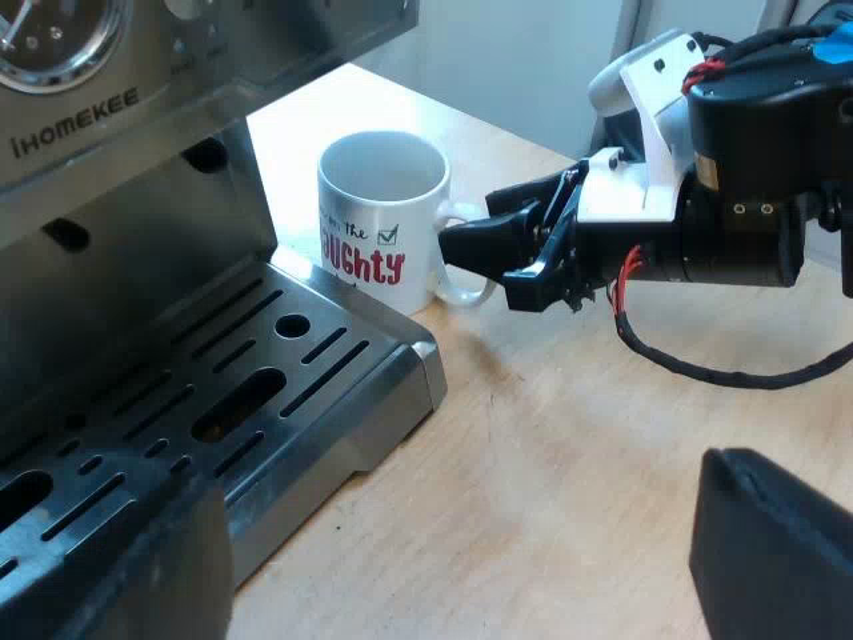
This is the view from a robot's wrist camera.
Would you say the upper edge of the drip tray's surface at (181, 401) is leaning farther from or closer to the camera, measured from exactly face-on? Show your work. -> Normal (right, down, forward): [0.06, -0.71, -0.70]
Result: Farther from the camera
